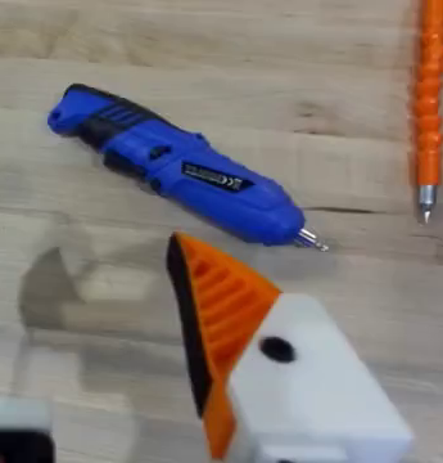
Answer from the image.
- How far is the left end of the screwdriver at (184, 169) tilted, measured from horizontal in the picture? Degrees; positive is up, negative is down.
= 30
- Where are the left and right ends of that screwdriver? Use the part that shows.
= (59, 96) and (325, 251)
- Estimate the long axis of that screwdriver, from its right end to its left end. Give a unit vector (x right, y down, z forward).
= (-0.84, -0.54, -0.12)
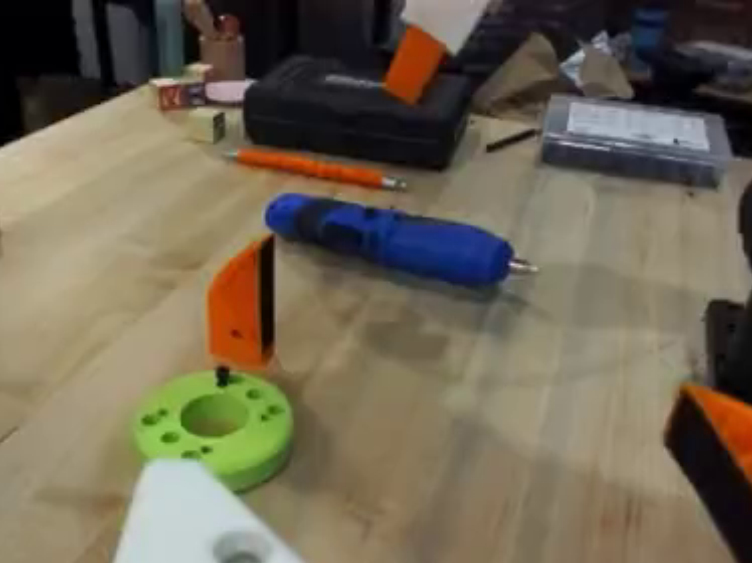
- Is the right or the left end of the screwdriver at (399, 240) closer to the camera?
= right
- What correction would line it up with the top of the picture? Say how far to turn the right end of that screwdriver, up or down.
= turn it up by 14 degrees
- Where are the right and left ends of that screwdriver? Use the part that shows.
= (534, 275) and (267, 207)
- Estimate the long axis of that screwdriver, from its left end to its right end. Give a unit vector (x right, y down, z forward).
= (0.91, 0.25, -0.33)
